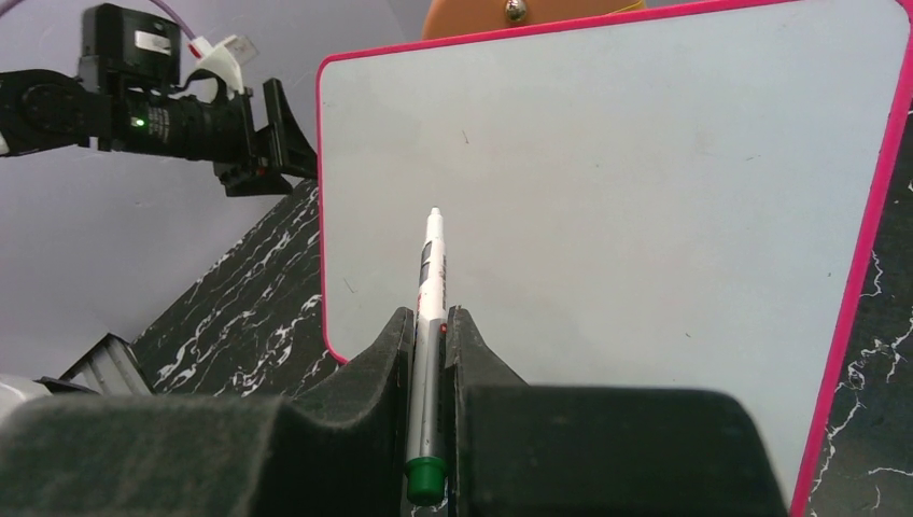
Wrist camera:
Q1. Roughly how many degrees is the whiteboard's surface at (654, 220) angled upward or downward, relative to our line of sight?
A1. 4° down.

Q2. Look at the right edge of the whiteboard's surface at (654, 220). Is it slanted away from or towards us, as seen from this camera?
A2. Towards.

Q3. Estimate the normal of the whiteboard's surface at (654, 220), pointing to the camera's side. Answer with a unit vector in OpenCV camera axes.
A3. (-0.62, 0.14, -0.78)

